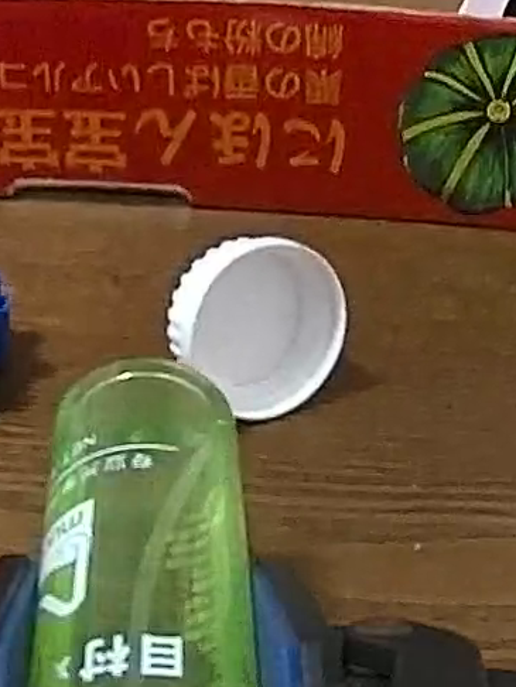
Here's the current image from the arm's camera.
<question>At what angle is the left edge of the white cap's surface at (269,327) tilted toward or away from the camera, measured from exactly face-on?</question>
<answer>23 deg toward the camera</answer>
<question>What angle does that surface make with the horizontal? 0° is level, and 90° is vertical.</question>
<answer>68 deg</answer>
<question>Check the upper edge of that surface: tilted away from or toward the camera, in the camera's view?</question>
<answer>toward the camera</answer>
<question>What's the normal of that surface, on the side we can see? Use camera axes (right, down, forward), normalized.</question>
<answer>(0.38, 0.16, -0.91)</answer>
